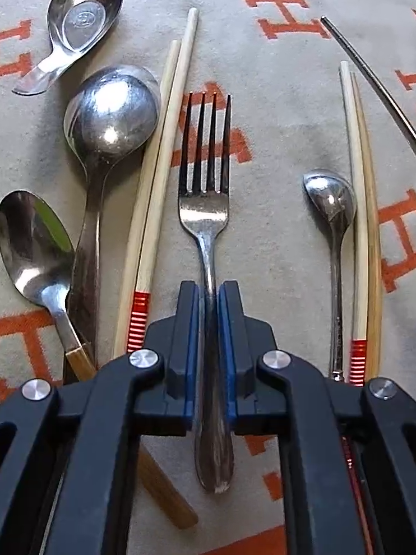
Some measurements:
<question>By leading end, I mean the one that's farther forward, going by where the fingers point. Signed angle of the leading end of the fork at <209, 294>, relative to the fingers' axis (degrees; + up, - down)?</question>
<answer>55</answer>
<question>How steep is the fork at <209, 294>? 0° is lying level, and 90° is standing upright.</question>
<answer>3°</answer>
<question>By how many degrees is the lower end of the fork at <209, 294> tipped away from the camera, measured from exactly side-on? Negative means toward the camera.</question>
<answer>-8</answer>
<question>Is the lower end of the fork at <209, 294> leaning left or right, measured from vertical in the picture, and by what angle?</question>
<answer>0°</answer>
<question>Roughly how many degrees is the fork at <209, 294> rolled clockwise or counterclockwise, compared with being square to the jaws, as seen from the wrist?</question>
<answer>0°</answer>
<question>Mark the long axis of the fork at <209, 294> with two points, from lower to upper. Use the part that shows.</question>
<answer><208, 493> and <208, 93></answer>
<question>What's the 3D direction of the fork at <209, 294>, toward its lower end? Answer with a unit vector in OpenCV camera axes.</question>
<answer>x=0.00, y=0.99, z=-0.15</answer>
